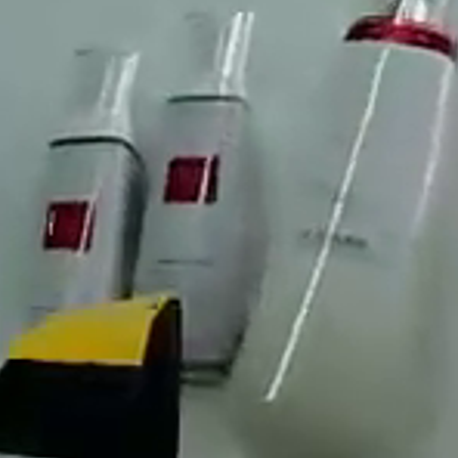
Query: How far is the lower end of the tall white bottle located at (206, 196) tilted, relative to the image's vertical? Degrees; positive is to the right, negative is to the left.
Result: 0
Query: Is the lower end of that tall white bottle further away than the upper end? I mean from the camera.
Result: Nope.
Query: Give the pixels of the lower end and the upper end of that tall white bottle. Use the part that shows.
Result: (208, 379) and (211, 11)
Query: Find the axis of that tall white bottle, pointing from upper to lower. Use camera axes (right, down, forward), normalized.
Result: (0.00, 0.92, -0.39)
